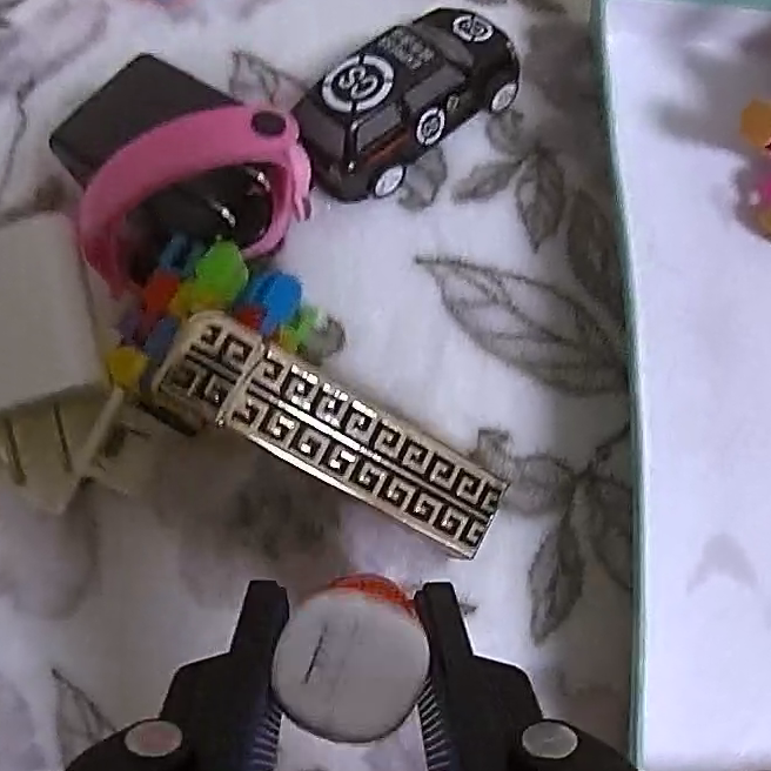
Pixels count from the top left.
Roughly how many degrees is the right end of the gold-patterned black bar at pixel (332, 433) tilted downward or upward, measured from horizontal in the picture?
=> 29° down
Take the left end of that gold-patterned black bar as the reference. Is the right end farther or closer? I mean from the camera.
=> Farther
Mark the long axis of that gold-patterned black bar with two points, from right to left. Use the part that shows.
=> (492, 520) and (172, 345)
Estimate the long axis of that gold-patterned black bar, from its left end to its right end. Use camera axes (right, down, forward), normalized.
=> [0.83, 0.48, 0.29]
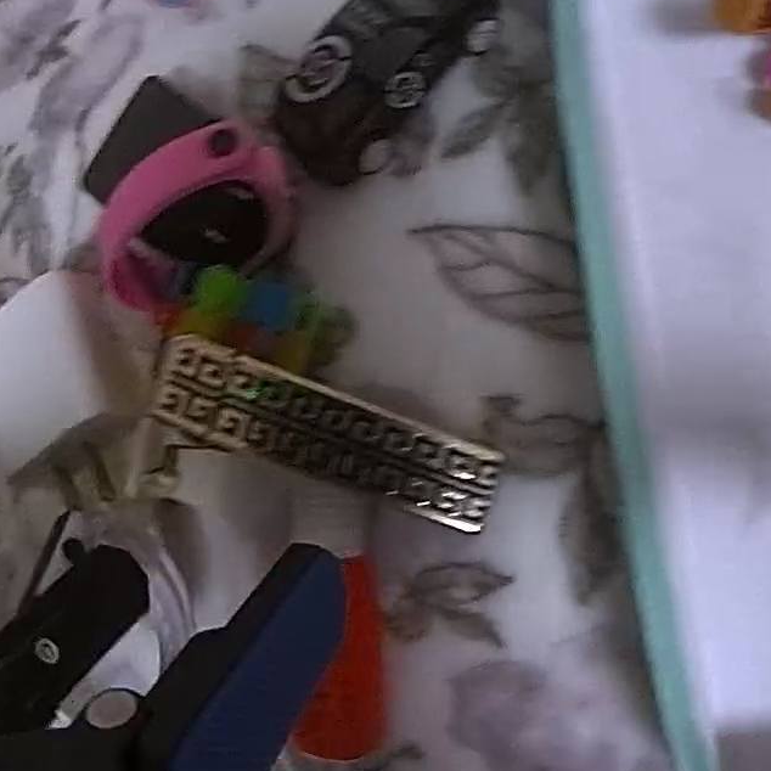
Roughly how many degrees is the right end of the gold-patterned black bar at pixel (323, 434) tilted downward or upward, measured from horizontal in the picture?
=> 20° down
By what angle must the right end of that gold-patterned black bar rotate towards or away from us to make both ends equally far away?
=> 0°
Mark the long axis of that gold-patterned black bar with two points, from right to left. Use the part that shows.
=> (495, 493) and (156, 368)
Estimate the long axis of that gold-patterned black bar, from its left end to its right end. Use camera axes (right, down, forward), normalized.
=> [0.94, 0.34, 0.05]
